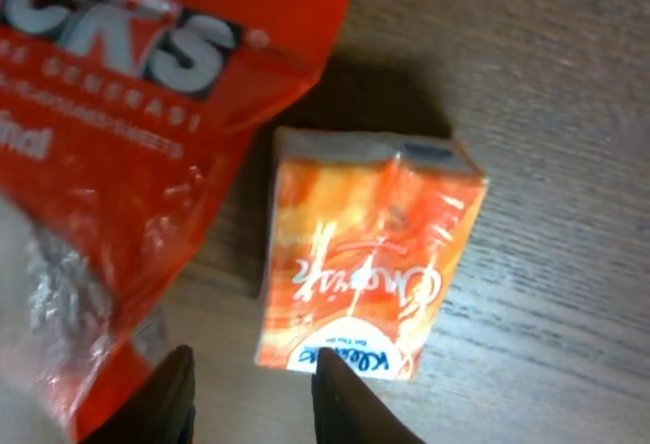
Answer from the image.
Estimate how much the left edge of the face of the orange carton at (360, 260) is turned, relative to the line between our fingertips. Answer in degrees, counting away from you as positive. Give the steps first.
Normal (right, down, forward): (0.11, 0.49, -0.86)
Line between the fingertips: (0.98, 0.01, 0.17)
Result: 2
